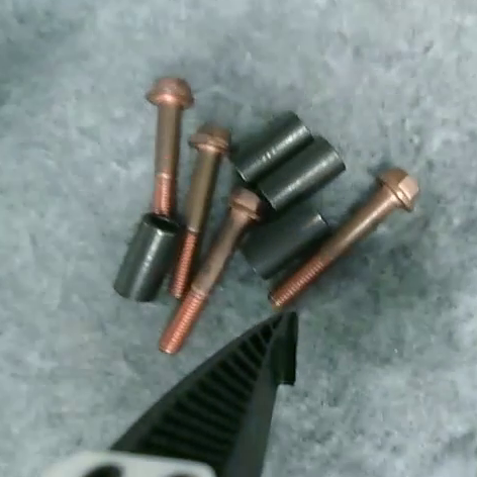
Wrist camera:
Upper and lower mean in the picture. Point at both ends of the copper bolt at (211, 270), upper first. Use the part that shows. (253, 193) and (165, 352)
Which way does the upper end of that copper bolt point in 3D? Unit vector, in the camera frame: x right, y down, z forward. x=0.47, y=-0.88, z=-0.04
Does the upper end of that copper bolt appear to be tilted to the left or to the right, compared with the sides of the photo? right
